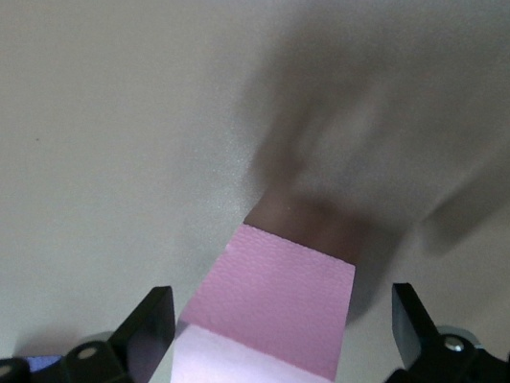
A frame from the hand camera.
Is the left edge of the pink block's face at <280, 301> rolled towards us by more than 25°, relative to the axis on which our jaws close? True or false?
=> False.
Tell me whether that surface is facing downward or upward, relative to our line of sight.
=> Up.
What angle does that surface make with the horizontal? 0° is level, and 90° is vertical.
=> 88°.
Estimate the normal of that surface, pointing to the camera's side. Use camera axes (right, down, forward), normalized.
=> (0.18, -0.81, -0.56)
